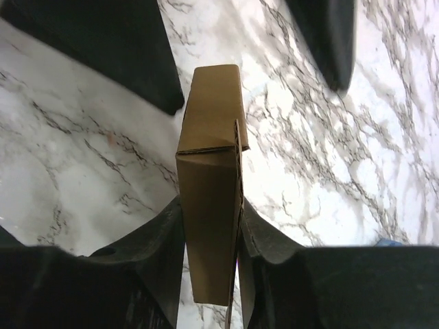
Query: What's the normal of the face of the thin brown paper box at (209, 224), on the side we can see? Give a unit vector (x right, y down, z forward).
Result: x=-0.21, y=0.58, z=-0.79
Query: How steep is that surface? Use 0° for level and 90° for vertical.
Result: 52 deg
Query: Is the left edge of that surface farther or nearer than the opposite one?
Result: farther
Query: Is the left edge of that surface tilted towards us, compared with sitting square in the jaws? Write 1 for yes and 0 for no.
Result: 0
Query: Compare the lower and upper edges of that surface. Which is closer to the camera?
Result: upper
